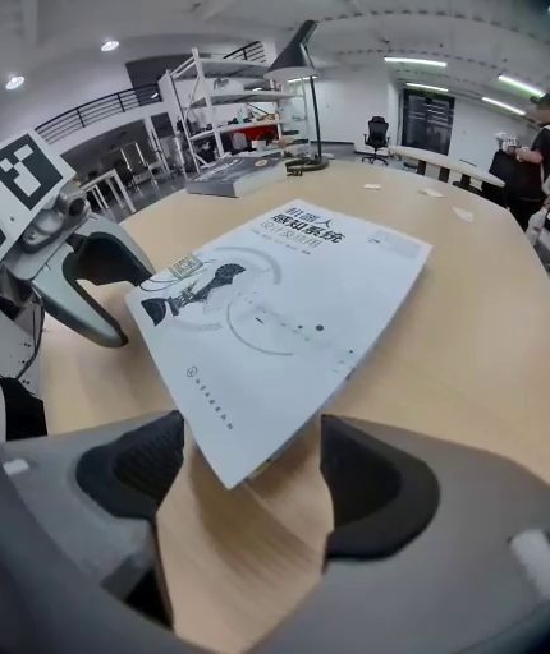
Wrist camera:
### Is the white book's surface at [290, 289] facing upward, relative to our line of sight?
yes

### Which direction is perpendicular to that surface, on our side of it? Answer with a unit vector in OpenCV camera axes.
[-0.04, -0.59, -0.81]

